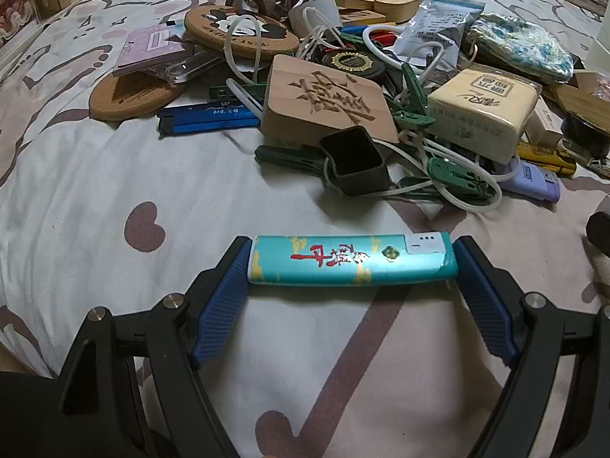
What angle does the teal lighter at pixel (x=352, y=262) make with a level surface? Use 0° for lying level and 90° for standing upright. 3°
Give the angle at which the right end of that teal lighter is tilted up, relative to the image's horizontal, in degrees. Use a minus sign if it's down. 2
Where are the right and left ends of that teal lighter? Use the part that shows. (x=458, y=254) and (x=246, y=260)
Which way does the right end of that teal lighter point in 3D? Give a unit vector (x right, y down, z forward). x=0.99, y=0.00, z=-0.11
